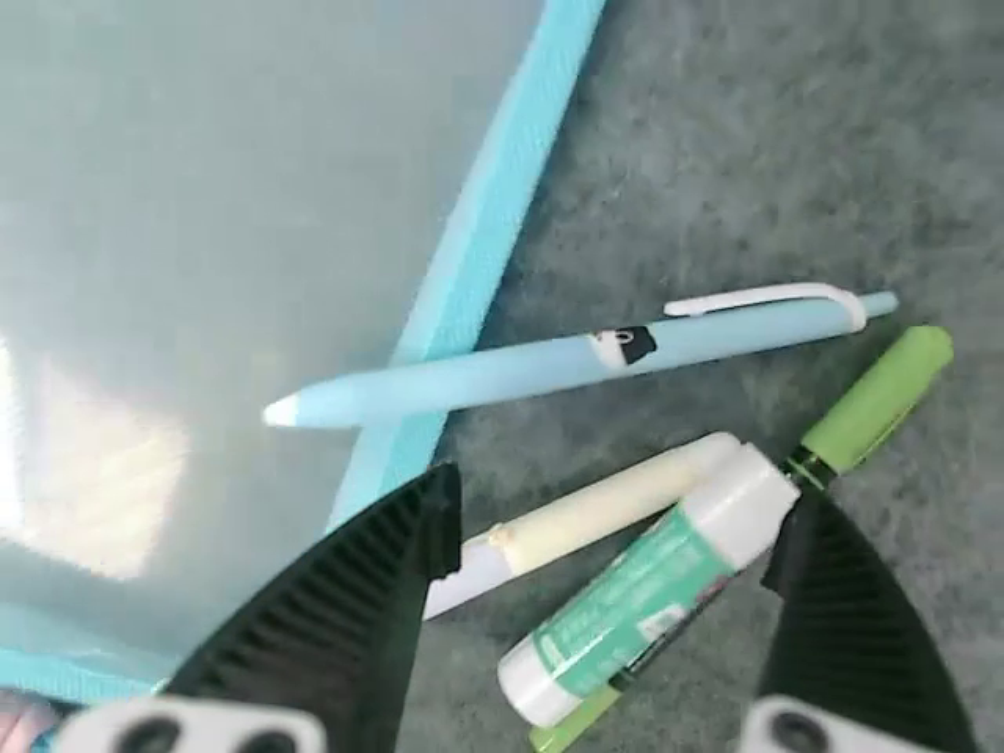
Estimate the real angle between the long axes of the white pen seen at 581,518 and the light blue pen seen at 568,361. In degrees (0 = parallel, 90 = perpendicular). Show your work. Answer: Ends: left 417,601; right 746,437
Axis, right to left (right, down, forward): (-0.90, 0.44, -0.01)
Other ends: right 896,293; left 263,423
Other axis, left to right: (0.97, -0.20, 0.16)
Result: 17°
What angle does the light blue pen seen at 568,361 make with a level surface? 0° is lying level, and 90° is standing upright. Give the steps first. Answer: Ends: right 896,293; left 263,423
Axis, left to right (right, down, forward): (0.97, -0.20, 0.16)
Up: (0.08, 0.08, -0.99)
Result: 6°
